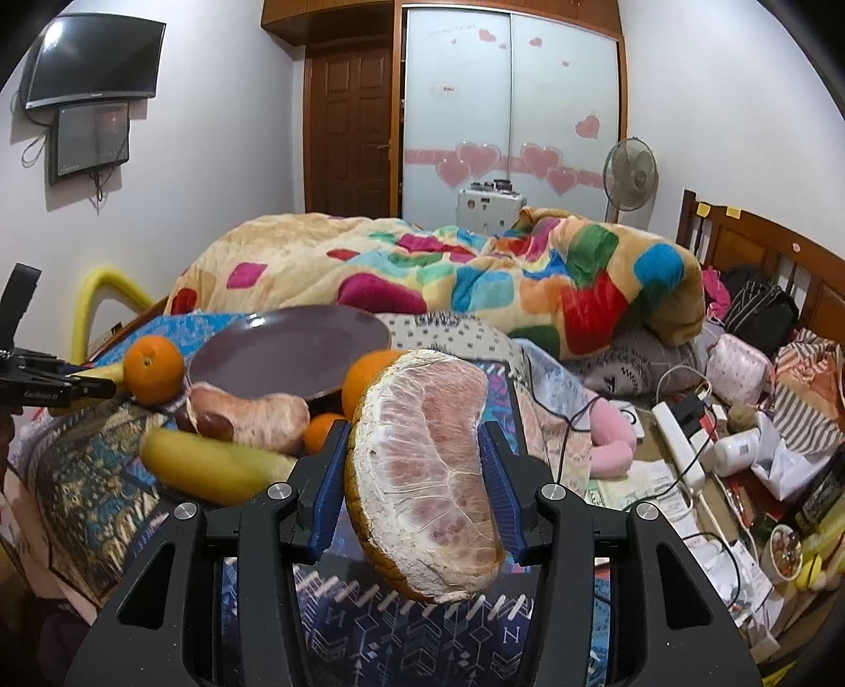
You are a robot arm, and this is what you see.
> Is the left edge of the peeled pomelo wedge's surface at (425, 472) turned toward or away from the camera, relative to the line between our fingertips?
Toward
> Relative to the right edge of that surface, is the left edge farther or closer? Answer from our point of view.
Closer
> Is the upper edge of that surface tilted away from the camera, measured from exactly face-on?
Yes
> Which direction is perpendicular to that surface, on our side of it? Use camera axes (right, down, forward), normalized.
[0.33, -0.75, -0.58]
